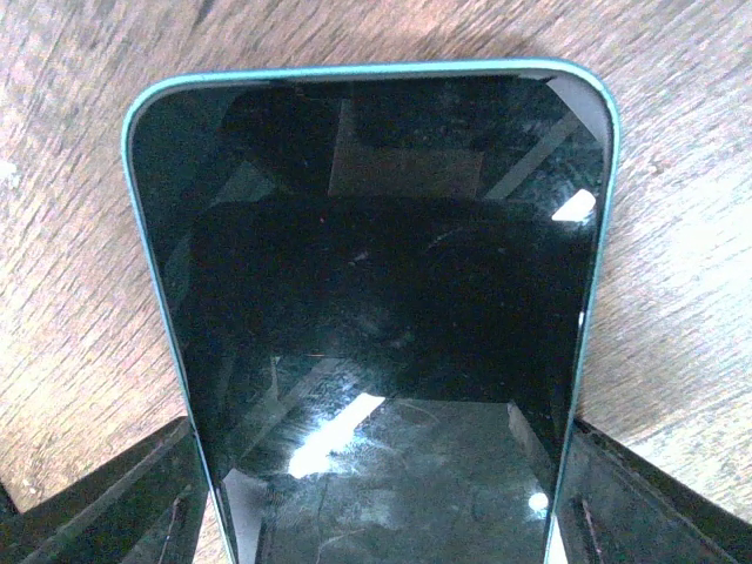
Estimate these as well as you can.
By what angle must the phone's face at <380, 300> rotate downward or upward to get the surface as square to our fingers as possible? Turn it 2 deg downward
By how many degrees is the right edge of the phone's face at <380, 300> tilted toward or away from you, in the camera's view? 5 deg toward me
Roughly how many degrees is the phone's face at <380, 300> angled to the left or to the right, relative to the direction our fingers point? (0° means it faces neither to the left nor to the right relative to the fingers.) 5 deg to the left
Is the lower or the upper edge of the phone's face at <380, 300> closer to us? The upper edge
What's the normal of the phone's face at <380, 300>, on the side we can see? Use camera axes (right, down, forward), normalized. (-0.09, 0.39, -0.92)
